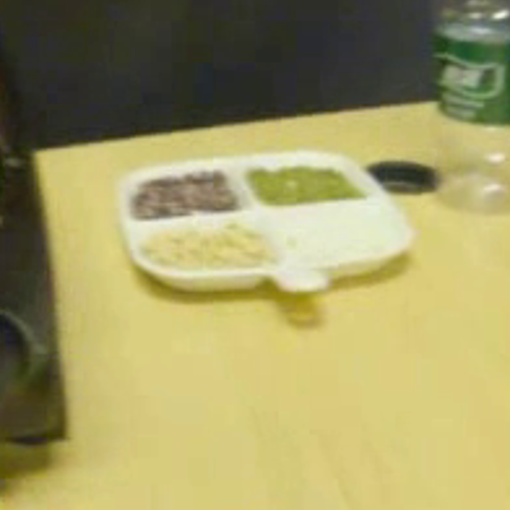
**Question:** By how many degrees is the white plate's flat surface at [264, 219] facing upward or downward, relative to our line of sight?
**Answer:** Upward by 60 degrees

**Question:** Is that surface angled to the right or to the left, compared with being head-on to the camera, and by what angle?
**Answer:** To the left by 1 degree

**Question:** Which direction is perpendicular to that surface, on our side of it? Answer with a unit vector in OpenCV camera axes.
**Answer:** [-0.01, -0.85, -0.53]

